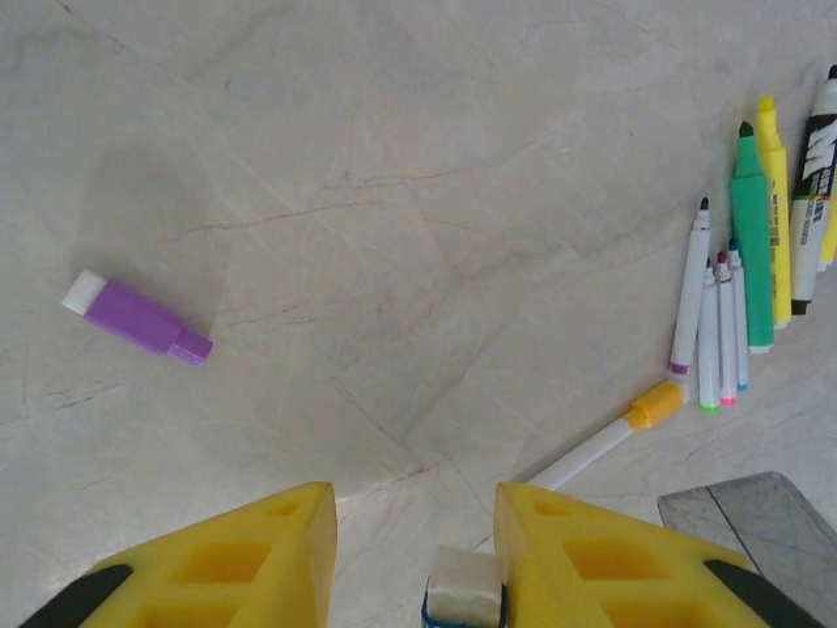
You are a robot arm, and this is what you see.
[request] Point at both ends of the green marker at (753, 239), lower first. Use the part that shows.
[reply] (763, 352) and (742, 122)
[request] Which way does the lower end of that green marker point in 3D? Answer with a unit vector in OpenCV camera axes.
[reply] (0.27, 0.93, 0.27)
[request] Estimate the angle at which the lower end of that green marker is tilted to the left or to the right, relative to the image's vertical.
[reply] right by 5°
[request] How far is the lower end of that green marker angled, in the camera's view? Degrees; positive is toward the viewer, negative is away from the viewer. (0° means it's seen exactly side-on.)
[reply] -15
